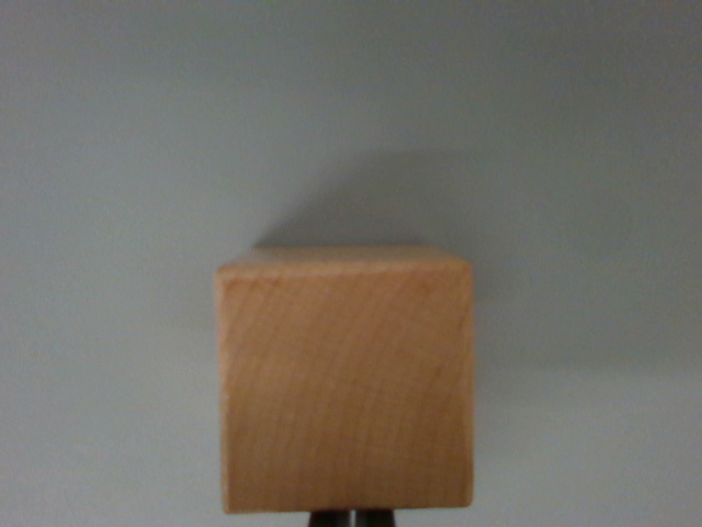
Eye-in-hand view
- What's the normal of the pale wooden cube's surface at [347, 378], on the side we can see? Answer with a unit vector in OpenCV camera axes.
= [0.01, 0.12, -0.99]
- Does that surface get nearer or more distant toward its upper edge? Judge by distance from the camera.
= nearer
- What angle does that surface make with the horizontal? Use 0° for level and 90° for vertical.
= 2 degrees
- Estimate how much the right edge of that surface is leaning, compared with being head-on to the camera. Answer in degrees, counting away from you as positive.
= 0
